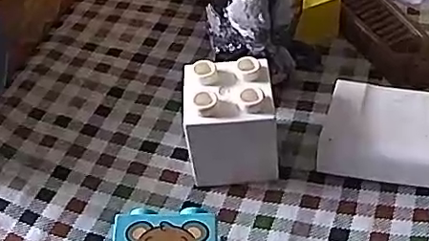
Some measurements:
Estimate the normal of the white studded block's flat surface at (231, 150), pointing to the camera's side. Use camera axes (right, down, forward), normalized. [0.03, 0.73, -0.68]
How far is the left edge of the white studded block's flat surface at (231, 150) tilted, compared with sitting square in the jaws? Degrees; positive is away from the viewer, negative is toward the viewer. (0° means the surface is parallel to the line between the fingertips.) -4
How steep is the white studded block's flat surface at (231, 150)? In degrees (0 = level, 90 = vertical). 88 degrees
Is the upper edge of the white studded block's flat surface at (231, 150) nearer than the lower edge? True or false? True
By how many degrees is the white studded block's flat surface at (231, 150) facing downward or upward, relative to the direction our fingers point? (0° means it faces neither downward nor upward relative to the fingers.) Downward by 6 degrees
